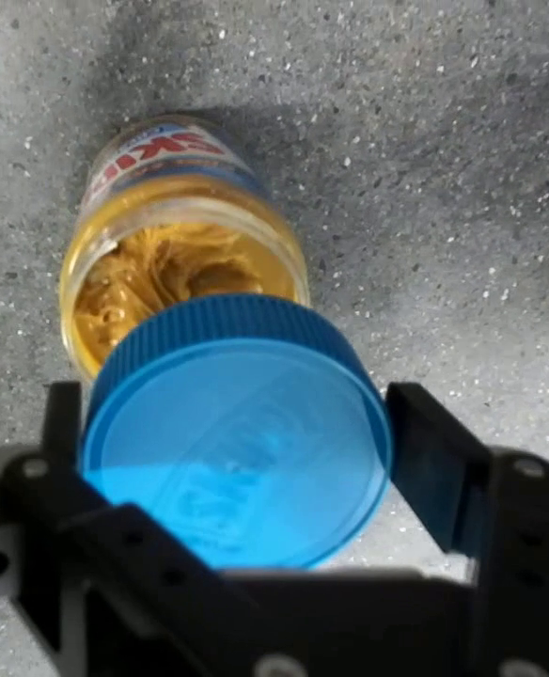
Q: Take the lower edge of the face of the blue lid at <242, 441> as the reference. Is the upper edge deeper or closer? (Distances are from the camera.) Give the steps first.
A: Normal (right, down, forward): (0.16, 0.34, -0.92)
Result: closer
